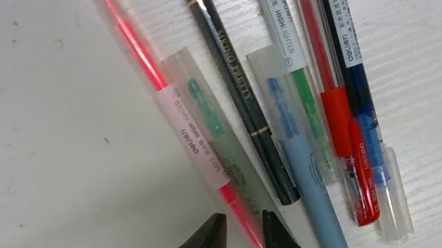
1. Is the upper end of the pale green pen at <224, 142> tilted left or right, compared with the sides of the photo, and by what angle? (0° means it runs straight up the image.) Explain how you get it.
Ends: upper <172, 54>; lower <274, 226>
Result: Left by 31 deg.
